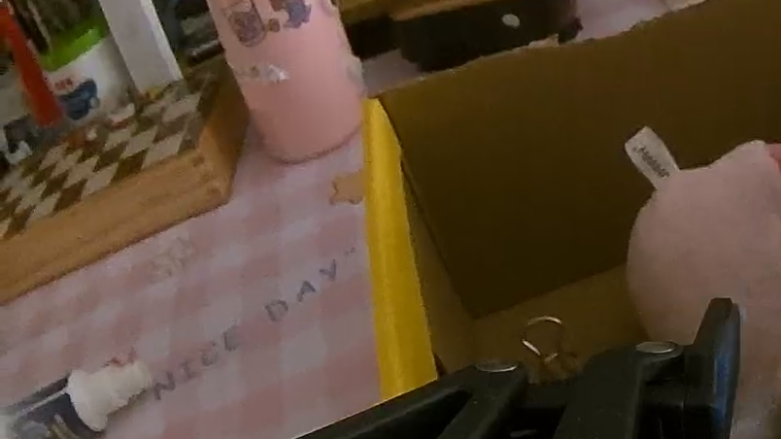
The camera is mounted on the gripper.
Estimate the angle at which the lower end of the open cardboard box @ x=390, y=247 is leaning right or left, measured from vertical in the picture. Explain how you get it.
Ends: lower x=415, y=395; upper x=377, y=99
Result: 7 deg right

